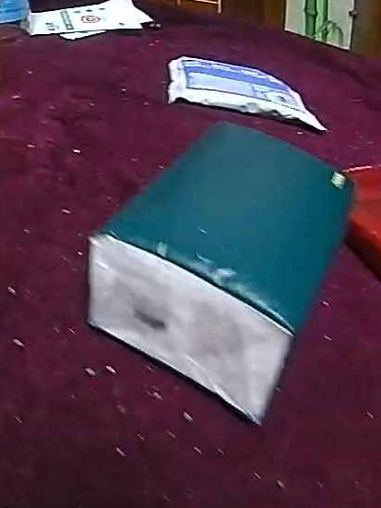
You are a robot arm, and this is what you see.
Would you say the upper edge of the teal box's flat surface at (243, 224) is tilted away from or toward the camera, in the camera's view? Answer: away
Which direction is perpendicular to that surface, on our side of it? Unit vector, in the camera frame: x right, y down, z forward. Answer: (0.21, -0.79, -0.58)
